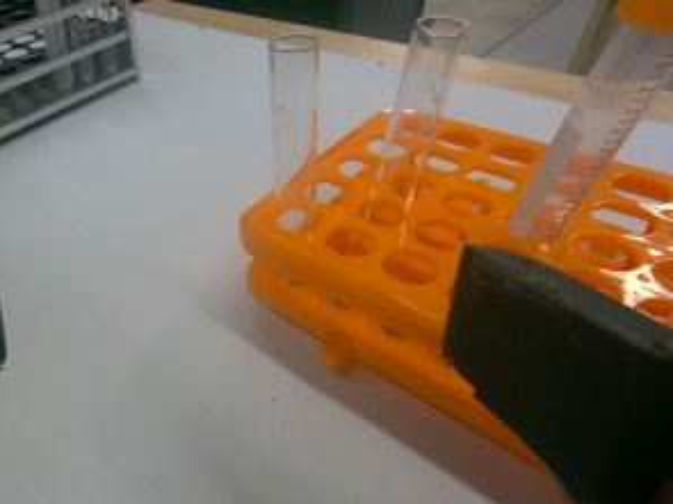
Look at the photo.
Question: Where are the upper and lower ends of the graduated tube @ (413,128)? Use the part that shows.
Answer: (444,17) and (385,225)

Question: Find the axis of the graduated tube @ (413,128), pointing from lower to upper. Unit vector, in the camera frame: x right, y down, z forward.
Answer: x=0.12, y=-0.68, z=-0.72

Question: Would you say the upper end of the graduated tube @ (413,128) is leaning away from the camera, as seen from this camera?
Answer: no

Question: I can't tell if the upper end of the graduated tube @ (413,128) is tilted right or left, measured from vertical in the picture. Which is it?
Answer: right

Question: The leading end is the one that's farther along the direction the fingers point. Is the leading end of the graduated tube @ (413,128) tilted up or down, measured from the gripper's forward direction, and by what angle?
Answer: 59° down

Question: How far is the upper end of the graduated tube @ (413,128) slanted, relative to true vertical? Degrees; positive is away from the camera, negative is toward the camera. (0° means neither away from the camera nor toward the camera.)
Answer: -5

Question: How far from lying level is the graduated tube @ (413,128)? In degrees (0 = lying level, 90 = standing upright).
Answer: 85°

